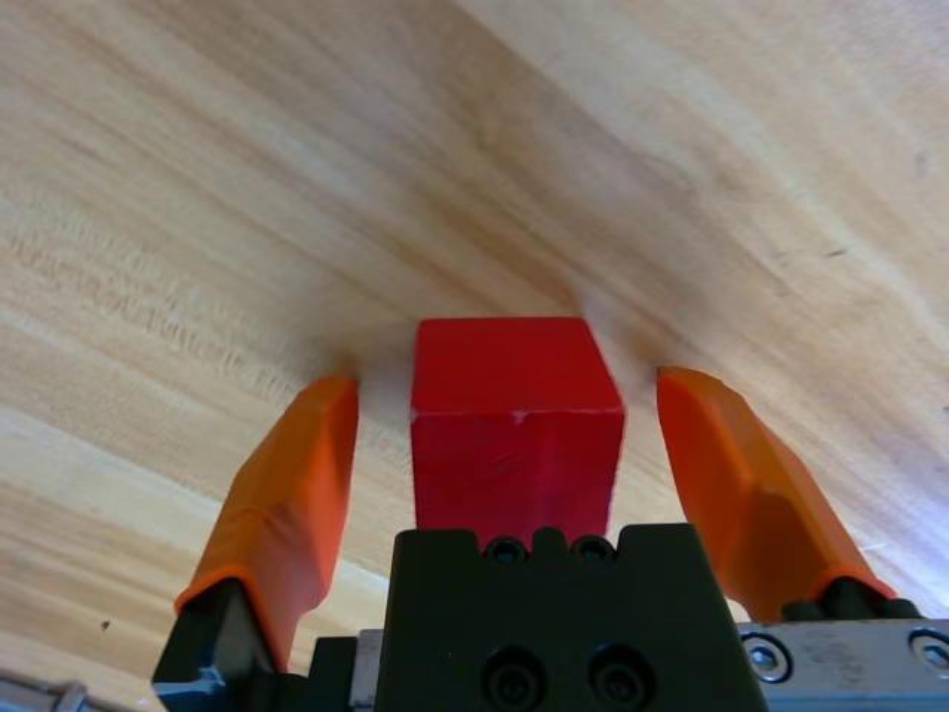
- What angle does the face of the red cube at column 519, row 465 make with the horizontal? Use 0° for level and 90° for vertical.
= 2°.
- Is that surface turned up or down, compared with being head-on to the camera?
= Down.
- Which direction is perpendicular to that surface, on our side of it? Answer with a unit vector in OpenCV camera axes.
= x=0.04, y=0.46, z=-0.89
